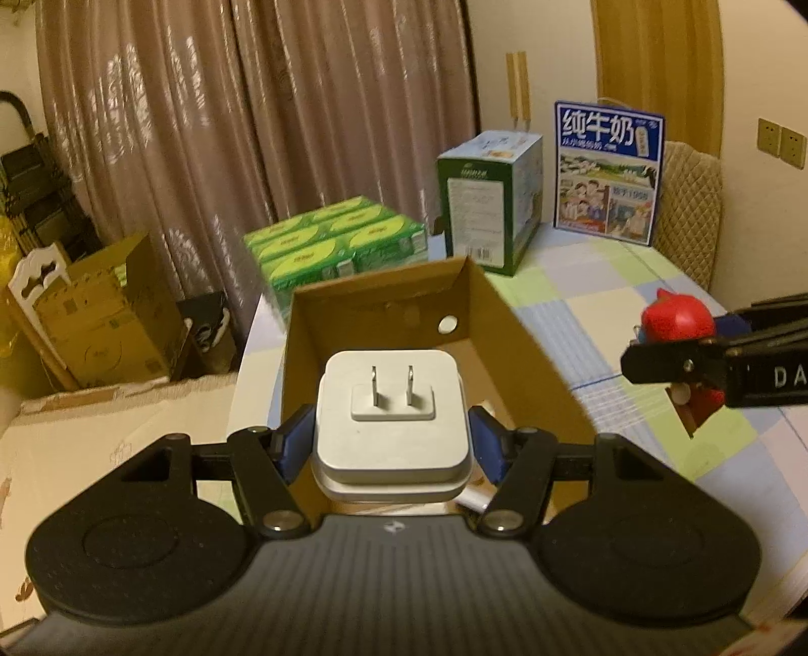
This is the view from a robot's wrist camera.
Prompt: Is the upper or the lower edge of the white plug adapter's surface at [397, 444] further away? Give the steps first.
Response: Normal (right, down, forward): [0.01, -0.72, -0.70]
Result: The upper edge

